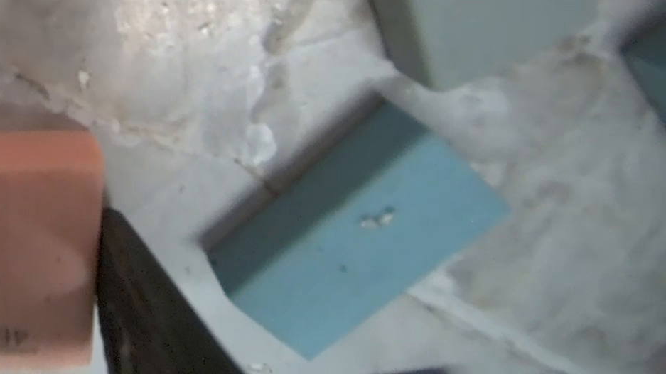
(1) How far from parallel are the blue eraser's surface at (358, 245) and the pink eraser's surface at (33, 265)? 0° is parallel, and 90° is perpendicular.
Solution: 3 deg
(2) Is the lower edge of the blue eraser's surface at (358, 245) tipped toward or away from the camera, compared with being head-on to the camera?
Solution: away
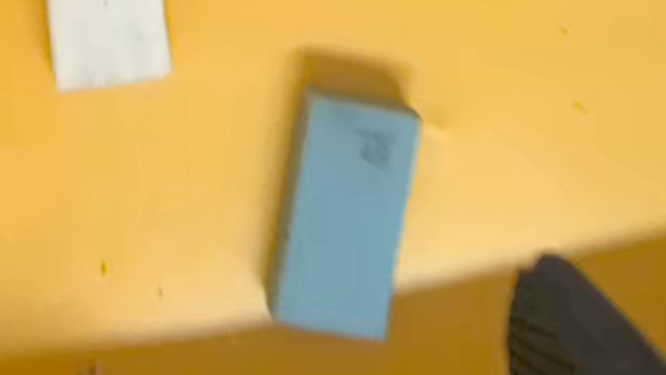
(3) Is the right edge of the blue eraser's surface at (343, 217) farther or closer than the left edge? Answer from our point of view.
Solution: farther
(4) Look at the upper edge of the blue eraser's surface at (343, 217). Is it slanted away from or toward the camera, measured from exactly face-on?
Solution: toward
